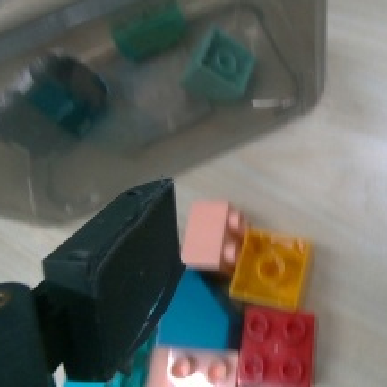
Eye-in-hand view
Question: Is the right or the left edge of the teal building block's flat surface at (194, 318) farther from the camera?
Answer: the left edge

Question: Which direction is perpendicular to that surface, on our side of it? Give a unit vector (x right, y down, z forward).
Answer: x=-0.36, y=-0.37, z=-0.86

